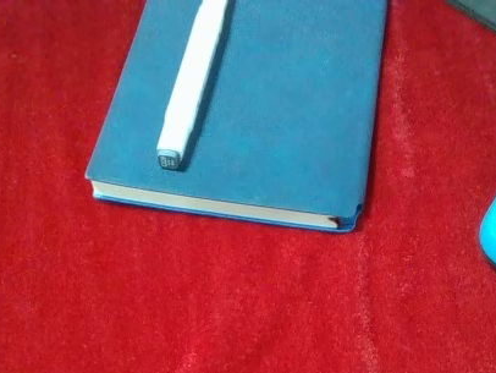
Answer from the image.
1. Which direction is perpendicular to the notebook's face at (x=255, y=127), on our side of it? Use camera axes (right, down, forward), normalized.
[0.02, -0.61, -0.79]
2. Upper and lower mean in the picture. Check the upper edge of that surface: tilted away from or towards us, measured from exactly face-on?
away
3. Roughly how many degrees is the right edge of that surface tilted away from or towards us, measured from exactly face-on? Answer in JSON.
{"direction": "away", "degrees": 2}
